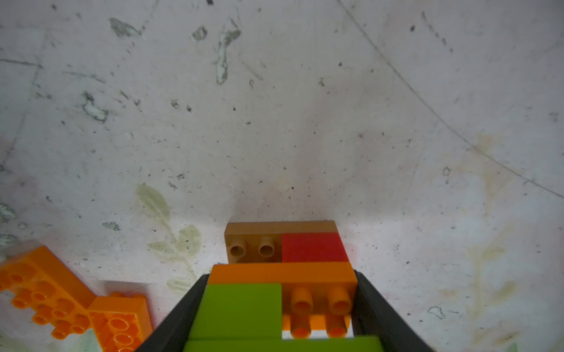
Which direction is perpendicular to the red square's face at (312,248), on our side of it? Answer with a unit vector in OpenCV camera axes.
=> [0.04, -0.84, -0.54]
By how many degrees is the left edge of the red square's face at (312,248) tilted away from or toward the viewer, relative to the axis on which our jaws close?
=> 2 degrees toward
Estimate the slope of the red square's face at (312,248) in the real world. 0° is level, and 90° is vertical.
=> 82 degrees
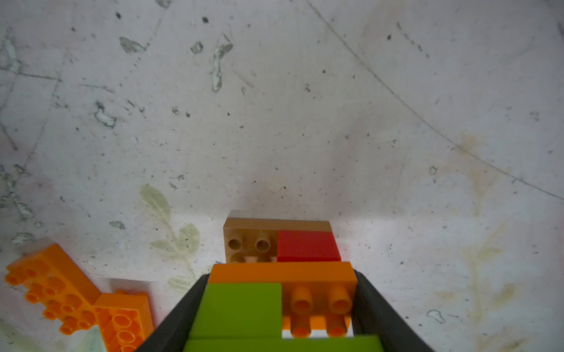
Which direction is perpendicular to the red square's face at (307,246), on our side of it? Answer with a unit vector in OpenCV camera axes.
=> [0.02, -0.91, -0.42]
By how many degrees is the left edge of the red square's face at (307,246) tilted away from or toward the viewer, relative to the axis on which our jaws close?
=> 0 degrees
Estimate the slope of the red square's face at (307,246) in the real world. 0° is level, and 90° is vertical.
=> 88 degrees
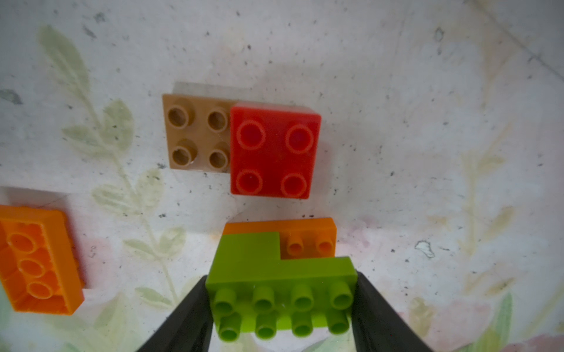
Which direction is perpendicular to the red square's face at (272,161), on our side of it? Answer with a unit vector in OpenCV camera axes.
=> [0.06, 0.34, -0.94]
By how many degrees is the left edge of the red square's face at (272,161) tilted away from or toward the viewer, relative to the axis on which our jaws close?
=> 3 degrees toward
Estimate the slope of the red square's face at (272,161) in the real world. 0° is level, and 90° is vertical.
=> 3 degrees
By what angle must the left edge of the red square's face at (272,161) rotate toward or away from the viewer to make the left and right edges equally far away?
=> turn it 1 degree away from the viewer
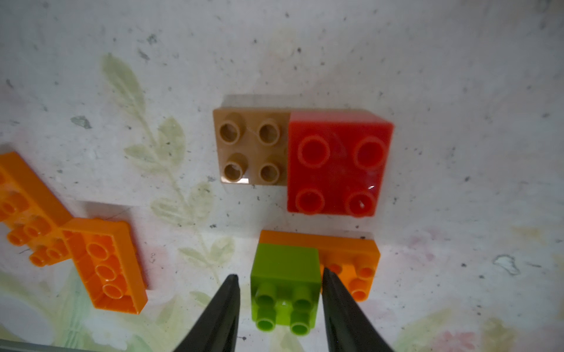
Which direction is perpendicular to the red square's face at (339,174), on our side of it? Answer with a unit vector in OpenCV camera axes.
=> [-0.11, 0.35, -0.93]
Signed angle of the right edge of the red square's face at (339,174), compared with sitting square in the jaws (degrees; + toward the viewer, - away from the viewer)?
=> 6
